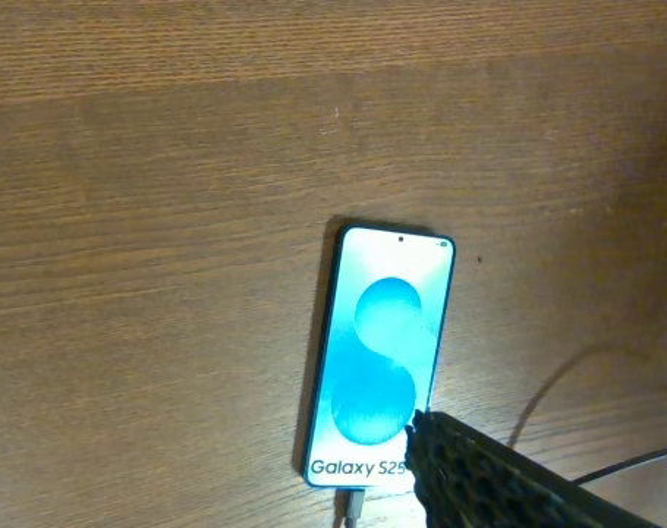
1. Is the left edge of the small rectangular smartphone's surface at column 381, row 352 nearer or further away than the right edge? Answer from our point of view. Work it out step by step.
Normal (right, down, forward): x=0.43, y=0.11, z=-0.89
Result: Nearer
